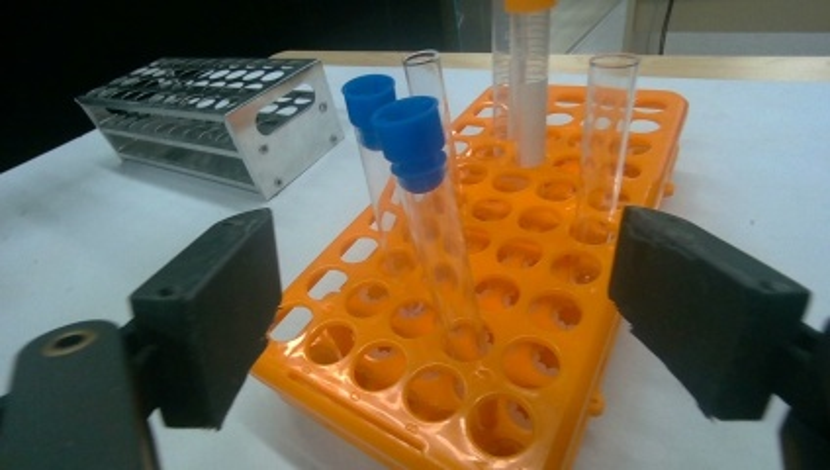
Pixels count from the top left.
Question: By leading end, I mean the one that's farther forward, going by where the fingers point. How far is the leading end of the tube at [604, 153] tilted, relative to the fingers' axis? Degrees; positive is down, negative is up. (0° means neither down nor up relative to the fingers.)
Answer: 65

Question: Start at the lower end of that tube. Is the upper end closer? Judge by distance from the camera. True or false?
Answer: true

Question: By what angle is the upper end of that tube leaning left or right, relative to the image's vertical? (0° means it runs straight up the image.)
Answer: right by 6°

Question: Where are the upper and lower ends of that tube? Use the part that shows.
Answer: [615, 54] and [594, 244]

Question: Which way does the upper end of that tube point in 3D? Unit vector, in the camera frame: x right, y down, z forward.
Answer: (-0.20, -0.71, -0.67)

